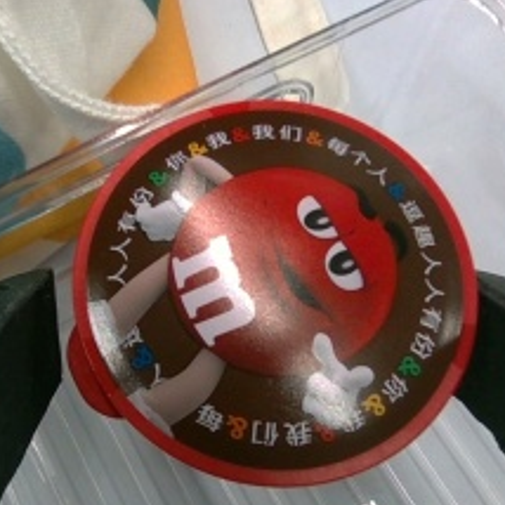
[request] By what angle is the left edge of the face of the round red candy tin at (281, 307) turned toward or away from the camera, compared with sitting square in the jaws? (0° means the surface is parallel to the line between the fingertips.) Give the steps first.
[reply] Normal (right, down, forward): [0.09, -0.29, -0.95]
Line between the fingertips: [1.00, 0.01, 0.09]
Result: 0°
